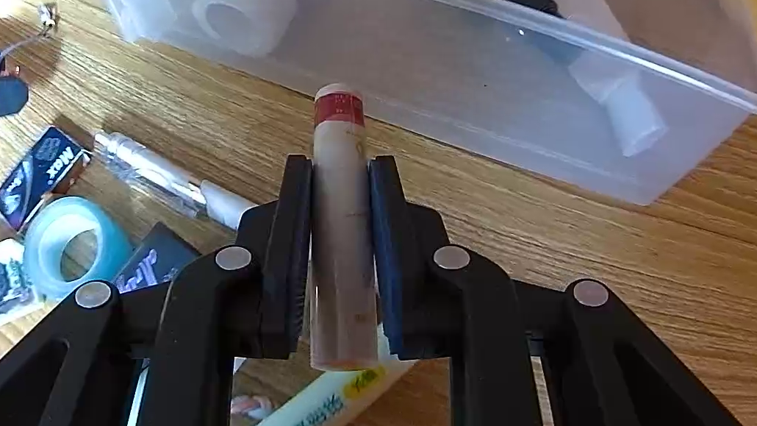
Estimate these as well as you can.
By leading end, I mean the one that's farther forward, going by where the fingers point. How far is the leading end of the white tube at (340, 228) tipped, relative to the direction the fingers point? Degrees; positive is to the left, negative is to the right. 0
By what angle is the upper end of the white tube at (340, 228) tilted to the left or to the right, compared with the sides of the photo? 0 deg
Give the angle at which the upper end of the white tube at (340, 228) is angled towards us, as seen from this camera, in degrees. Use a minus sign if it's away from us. -26
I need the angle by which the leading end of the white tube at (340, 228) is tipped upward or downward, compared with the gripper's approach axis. 31 deg upward
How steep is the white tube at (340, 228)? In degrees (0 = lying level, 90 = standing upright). 3 deg
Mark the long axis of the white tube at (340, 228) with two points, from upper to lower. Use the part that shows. (339, 84) and (341, 369)
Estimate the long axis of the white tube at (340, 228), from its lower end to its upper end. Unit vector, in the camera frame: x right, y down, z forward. (-0.05, -0.90, 0.42)
